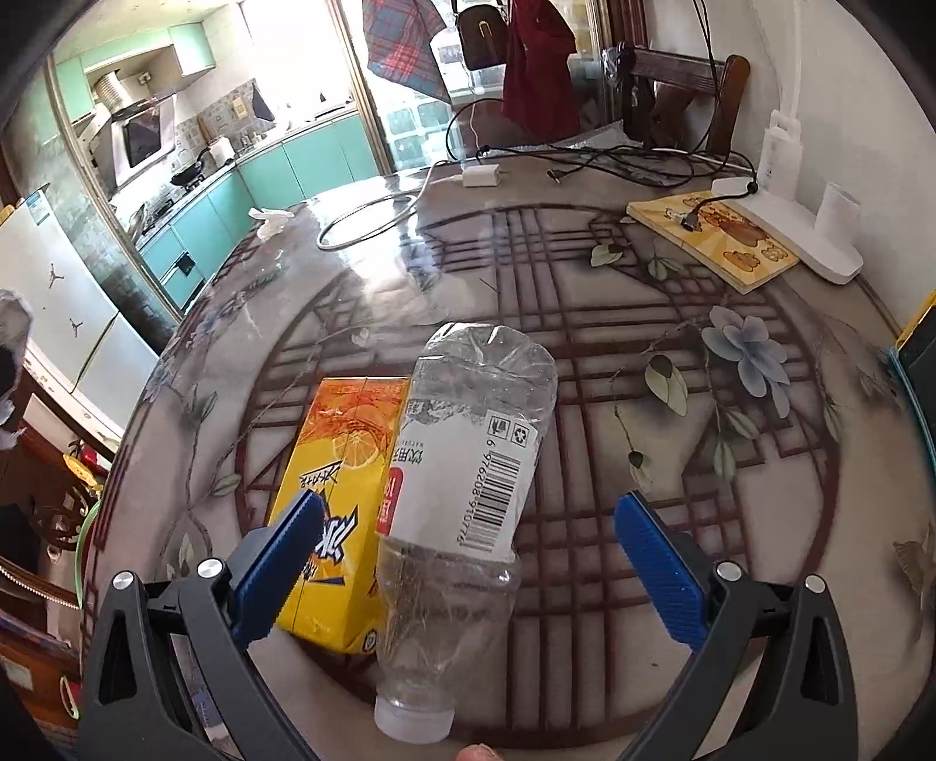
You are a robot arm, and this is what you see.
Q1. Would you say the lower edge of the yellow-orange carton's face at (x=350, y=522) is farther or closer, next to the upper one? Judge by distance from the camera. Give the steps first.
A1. Normal (right, down, forward): x=-0.20, y=-0.61, z=-0.77
Result: Closer.

